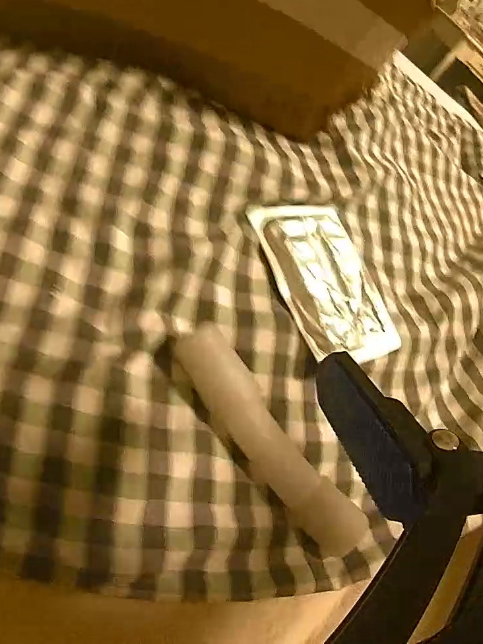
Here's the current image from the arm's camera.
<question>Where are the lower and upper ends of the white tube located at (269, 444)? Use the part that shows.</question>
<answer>(350, 551) and (187, 334)</answer>
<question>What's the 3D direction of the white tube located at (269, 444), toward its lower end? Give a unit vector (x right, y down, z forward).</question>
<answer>[0.60, 0.79, -0.07]</answer>
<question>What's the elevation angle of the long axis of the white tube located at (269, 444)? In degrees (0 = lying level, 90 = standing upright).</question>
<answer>5 degrees</answer>
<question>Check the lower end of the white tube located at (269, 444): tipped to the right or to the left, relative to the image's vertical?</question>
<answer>To the right</answer>
